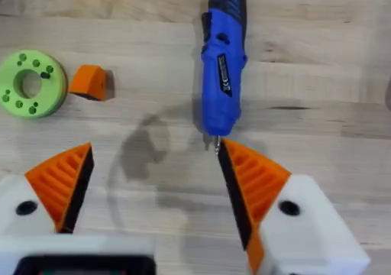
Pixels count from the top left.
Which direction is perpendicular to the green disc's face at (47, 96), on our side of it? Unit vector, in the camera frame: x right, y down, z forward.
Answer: x=0.11, y=0.04, z=-0.99
